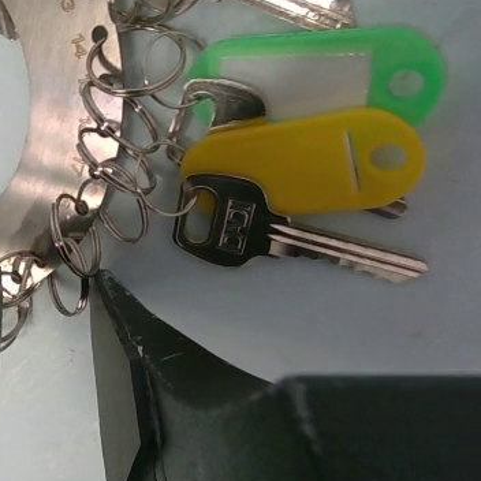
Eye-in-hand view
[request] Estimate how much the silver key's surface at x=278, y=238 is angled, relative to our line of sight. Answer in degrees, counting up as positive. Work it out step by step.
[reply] Normal (right, down, forward): [-0.15, 0.36, -0.92]
Result: -21
